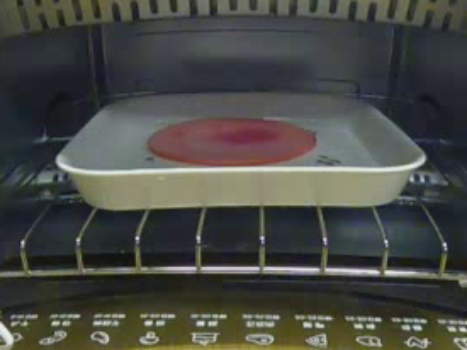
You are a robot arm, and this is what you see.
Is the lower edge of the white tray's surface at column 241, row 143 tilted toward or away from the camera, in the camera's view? Toward
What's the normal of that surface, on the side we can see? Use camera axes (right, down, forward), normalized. [0.02, -0.90, -0.44]
